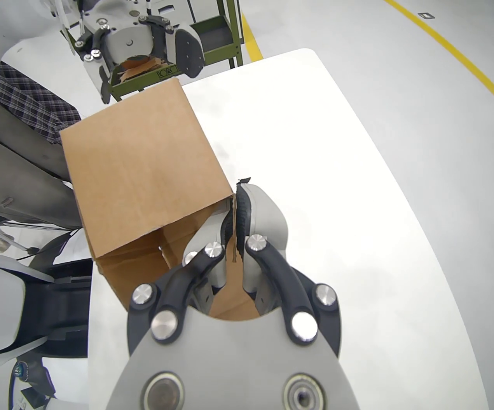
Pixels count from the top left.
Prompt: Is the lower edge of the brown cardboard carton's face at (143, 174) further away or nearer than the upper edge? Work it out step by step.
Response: Normal (right, down, forward): (0.02, -0.12, -0.99)
Result: Nearer

